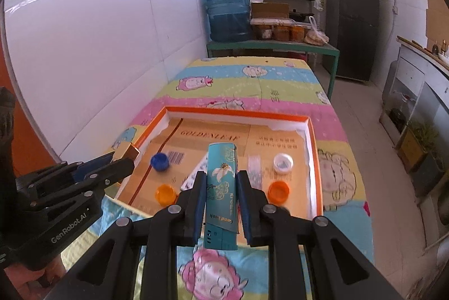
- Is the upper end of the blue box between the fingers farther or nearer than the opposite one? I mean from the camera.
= farther
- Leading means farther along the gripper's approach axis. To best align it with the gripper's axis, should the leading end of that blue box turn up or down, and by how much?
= turn it 41 deg down
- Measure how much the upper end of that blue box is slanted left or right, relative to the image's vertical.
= 1 deg left
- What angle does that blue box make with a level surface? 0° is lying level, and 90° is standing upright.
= 15 deg
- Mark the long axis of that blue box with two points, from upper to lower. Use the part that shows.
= column 220, row 142 and column 222, row 250
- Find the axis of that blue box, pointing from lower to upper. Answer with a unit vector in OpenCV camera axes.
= (-0.03, -0.88, 0.48)
